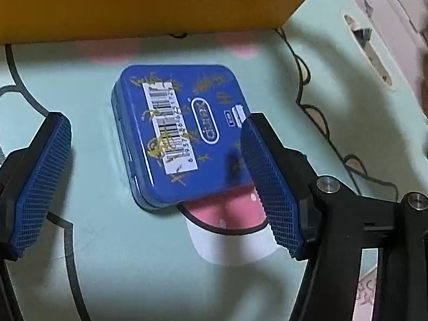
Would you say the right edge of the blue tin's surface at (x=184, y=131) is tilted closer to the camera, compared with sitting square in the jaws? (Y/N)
N
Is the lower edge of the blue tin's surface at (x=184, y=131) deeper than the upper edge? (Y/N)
N
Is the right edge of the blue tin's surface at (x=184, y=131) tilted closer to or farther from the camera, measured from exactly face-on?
Farther from the camera.
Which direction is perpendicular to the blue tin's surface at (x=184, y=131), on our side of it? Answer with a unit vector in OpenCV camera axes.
x=0.50, y=-0.32, z=-0.81
